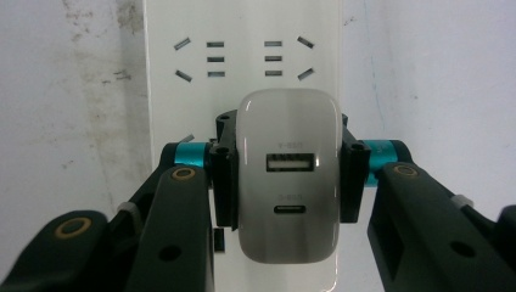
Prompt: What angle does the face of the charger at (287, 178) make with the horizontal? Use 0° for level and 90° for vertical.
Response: 1°.

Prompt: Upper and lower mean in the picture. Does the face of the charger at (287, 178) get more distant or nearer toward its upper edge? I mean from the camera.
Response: Nearer.

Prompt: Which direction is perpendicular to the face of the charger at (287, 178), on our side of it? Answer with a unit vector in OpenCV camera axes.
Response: x=0.00, y=0.08, z=-1.00

